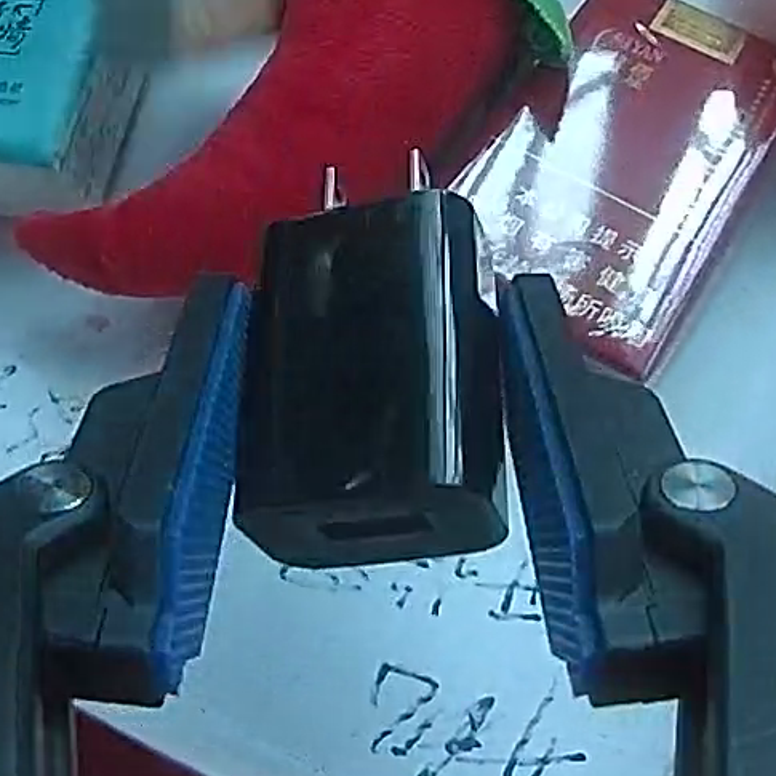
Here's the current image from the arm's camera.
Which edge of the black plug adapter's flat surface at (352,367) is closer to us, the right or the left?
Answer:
The right edge.
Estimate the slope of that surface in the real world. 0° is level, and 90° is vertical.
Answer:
13°.
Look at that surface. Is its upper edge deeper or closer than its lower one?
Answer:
Deeper.
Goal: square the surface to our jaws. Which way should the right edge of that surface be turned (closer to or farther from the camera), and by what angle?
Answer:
Turn it farther from the camera by 16°.
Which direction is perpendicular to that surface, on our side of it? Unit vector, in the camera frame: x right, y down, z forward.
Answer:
(-0.25, -0.31, -0.92)
